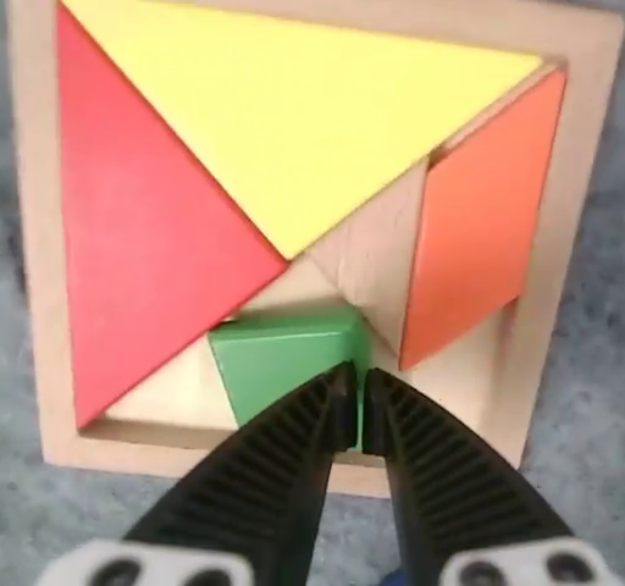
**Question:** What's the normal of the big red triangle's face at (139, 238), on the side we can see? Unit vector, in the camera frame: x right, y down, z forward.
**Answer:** x=-0.15, y=0.32, z=-0.94

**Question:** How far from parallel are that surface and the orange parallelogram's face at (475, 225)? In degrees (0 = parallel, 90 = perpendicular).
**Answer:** 3°

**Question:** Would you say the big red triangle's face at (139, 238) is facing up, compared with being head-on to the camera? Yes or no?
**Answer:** no

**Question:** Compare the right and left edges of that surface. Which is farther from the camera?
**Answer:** the left edge

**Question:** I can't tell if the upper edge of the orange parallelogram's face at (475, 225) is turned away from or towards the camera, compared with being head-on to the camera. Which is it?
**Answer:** towards the camera

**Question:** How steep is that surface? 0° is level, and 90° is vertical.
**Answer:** 1°

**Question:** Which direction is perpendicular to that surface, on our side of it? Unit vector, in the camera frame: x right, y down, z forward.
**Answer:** x=-0.10, y=0.32, z=-0.94

